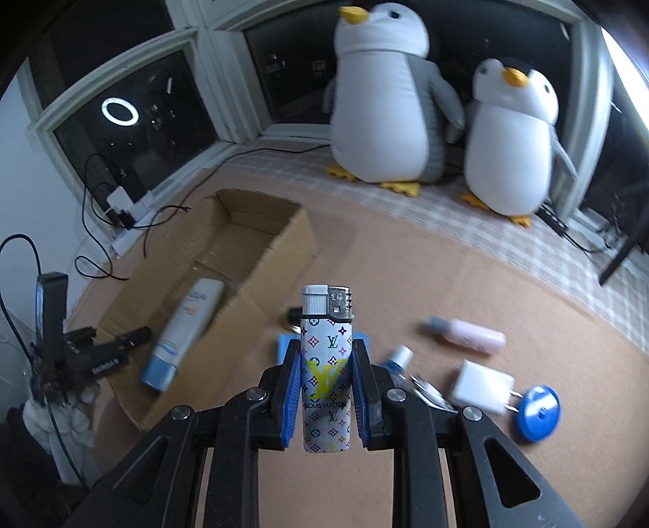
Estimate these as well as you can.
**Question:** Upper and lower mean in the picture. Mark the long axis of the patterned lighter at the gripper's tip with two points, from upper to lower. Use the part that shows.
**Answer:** (325, 284) and (326, 453)

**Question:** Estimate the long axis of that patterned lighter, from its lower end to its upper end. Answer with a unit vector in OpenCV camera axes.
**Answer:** x=0.00, y=-0.98, z=0.21

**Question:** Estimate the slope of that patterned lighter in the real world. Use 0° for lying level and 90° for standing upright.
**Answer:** 27 deg

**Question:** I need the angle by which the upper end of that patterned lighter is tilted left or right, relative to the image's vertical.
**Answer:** 0 deg

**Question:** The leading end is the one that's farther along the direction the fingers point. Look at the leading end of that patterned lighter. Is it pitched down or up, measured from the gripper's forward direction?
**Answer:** up

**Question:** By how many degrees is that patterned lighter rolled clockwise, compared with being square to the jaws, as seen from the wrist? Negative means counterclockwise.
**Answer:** 0

